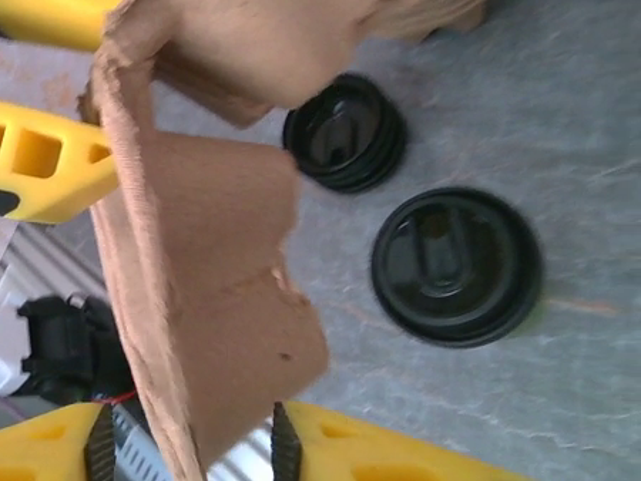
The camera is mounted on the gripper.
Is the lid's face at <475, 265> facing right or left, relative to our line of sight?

Left.

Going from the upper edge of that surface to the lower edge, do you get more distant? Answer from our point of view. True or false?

False.

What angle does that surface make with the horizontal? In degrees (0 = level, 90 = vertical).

2 degrees.

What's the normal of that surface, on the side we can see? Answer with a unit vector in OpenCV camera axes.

(-0.46, -0.25, -0.85)

